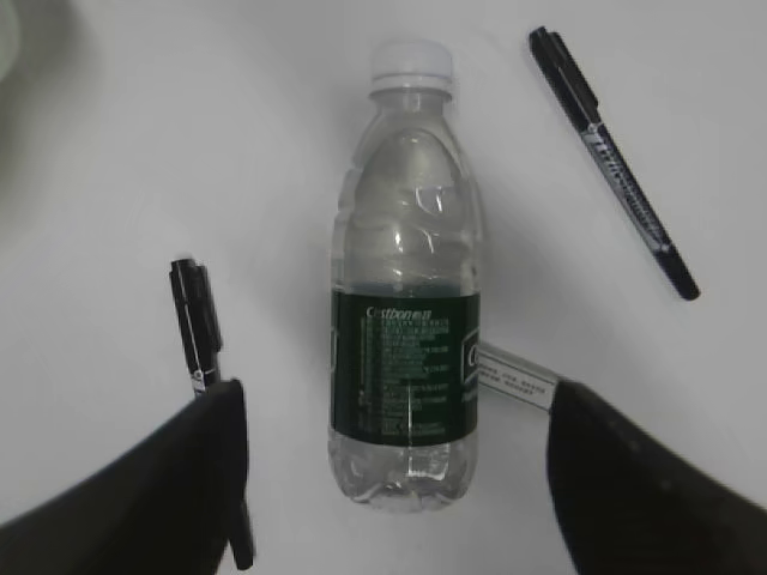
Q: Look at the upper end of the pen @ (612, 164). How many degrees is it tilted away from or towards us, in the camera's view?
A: 8° towards us
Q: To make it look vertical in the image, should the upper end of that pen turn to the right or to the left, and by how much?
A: Turn it 30° to the right
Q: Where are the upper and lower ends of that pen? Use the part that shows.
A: (535, 30) and (692, 300)
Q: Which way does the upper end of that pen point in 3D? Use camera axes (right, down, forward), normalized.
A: x=-0.53, y=-0.84, z=-0.11
